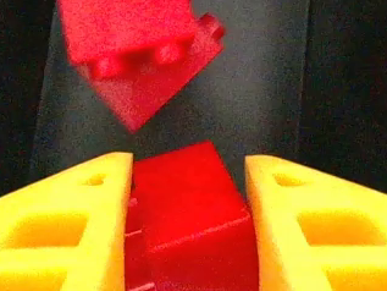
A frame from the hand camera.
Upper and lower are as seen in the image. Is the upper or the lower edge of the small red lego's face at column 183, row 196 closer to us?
lower

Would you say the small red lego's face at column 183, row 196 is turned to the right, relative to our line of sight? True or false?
false

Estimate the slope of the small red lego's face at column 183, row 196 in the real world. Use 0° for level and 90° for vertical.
73 degrees

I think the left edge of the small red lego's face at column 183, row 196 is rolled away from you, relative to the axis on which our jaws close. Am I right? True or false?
true

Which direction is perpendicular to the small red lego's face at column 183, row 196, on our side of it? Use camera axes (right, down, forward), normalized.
x=-0.15, y=-0.88, z=-0.45

